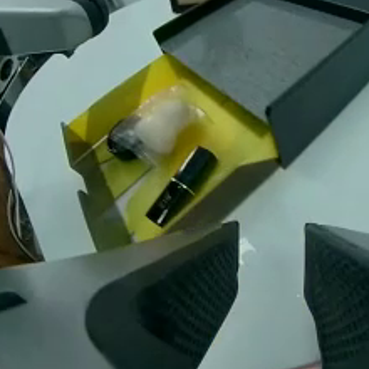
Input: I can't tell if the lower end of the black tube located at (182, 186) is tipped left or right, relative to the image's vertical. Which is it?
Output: left
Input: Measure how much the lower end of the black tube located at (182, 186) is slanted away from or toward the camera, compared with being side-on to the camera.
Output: 3 degrees toward the camera
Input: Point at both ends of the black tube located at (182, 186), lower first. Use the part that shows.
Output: (154, 222) and (209, 151)
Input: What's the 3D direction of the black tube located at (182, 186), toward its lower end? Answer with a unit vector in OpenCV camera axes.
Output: (-0.61, 0.79, -0.07)
